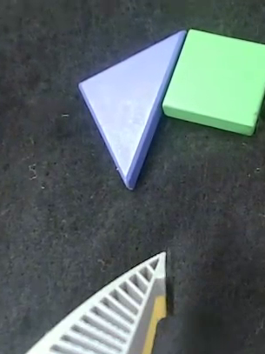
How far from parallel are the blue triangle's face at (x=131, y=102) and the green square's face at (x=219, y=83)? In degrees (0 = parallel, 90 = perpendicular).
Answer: 1°
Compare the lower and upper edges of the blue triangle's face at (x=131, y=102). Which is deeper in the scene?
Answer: Upper
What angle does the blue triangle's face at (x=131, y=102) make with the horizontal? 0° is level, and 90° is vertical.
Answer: 2°
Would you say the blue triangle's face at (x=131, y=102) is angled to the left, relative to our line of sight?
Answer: Yes
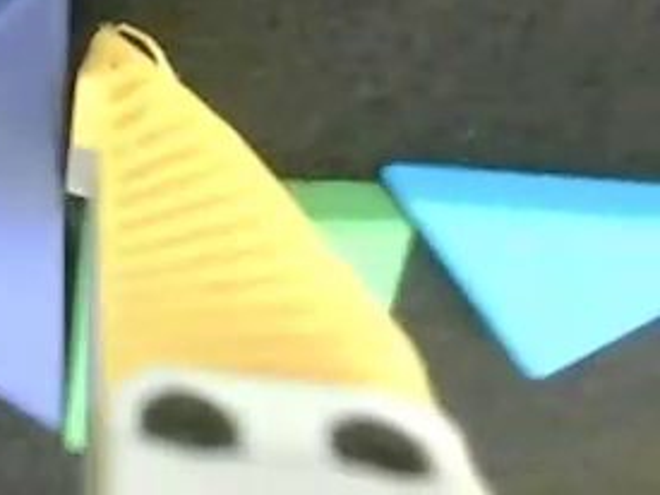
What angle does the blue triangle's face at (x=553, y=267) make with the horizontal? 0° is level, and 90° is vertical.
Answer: 1°
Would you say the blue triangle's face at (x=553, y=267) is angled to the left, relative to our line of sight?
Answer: No
